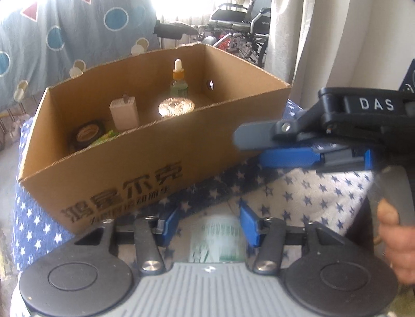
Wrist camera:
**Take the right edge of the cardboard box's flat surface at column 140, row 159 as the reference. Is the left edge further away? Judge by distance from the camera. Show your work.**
Normal (right, down, forward): x=0.52, y=0.66, z=-0.55
Result: no

